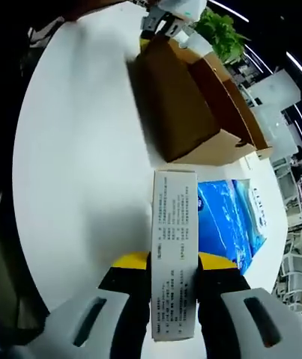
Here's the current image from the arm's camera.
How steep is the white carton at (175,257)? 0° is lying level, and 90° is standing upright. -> 4 deg
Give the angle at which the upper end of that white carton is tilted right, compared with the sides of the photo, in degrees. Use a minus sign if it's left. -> -1
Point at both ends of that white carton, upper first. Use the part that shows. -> (173,171) and (175,341)
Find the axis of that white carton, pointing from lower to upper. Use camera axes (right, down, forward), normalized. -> [0.02, -0.93, 0.36]
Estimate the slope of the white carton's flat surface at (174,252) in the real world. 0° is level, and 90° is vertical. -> 37 deg
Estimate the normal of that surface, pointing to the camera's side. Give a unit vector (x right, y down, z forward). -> [-0.06, -0.36, -0.93]
